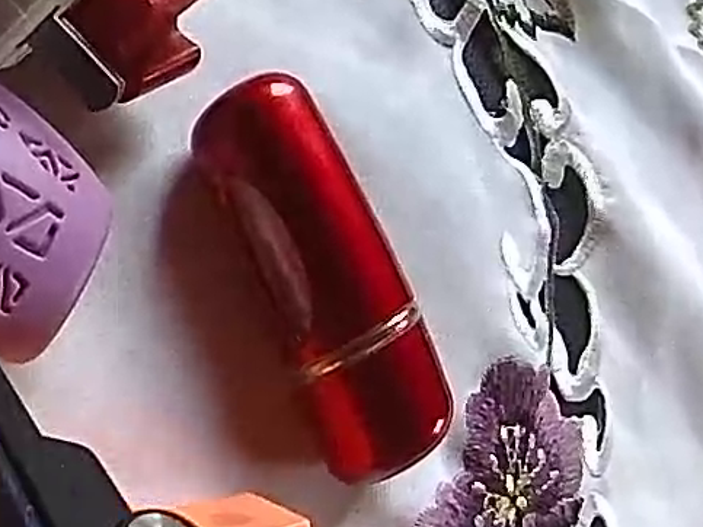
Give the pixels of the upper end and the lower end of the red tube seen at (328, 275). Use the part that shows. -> (243, 82) and (393, 475)
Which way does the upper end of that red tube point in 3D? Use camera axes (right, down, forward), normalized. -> x=-0.42, y=-0.91, z=-0.01
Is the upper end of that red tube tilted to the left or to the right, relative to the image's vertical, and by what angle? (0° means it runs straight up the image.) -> 21 degrees to the left.
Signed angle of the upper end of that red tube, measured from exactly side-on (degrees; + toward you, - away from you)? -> 1
